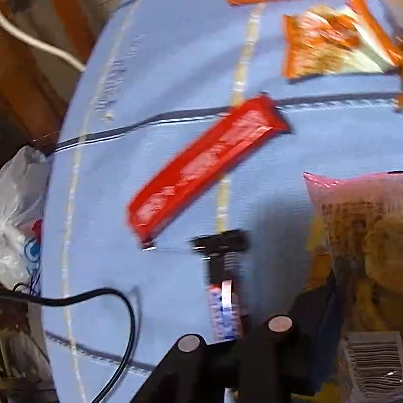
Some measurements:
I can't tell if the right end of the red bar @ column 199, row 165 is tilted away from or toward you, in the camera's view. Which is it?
Toward.
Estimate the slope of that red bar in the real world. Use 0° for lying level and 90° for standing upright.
1°.
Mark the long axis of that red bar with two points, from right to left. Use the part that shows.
column 277, row 106 and column 129, row 230
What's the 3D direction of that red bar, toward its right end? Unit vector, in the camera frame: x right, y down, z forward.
(0.76, -0.59, -0.27)
